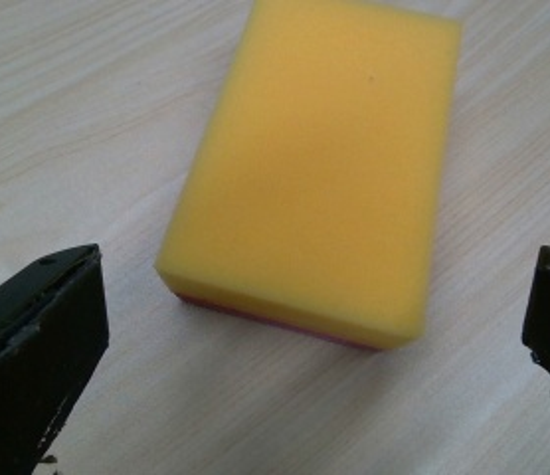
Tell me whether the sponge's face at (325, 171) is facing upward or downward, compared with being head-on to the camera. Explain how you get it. Normal (right, down, forward): (0.02, -0.36, -0.93)
Result: Upward.
